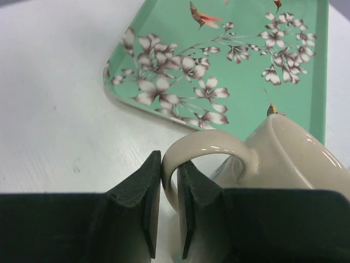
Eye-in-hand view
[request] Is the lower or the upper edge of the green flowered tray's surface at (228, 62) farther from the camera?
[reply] upper
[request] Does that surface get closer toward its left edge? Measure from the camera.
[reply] yes
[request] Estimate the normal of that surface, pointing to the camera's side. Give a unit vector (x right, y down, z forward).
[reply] [0.13, -0.38, -0.91]
